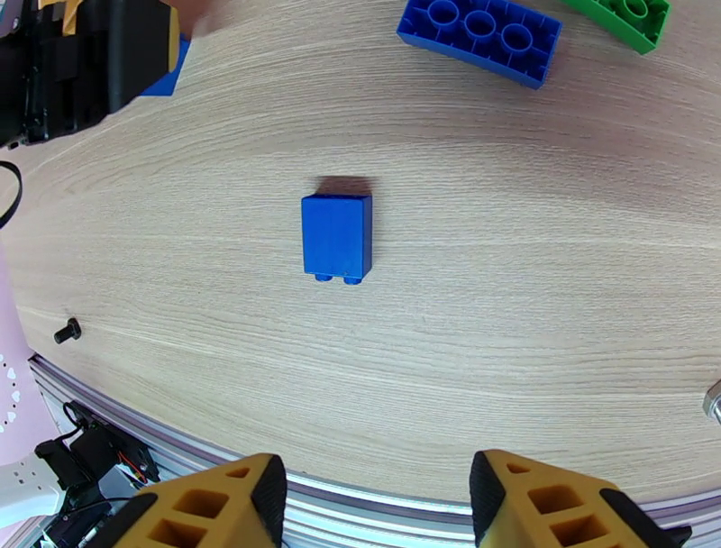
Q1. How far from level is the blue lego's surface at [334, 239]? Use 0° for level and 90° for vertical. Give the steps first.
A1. Normal (right, down, forward): x=-0.31, y=0.34, z=-0.89
Up: x=-0.31, y=0.31, z=-0.90
Result: 1 degree.

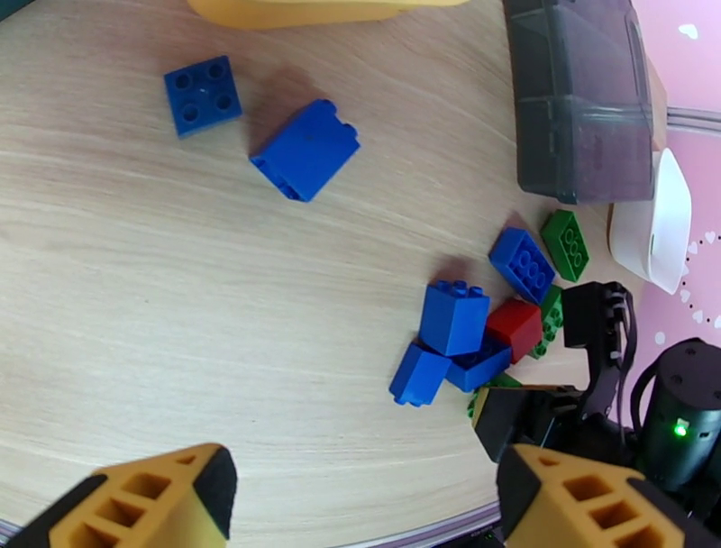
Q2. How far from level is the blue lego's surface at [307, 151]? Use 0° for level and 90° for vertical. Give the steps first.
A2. Normal (right, down, forward): x=0.47, y=0.23, z=-0.86
Up: x=0.46, y=0.23, z=-0.86
Result: 0 degrees.

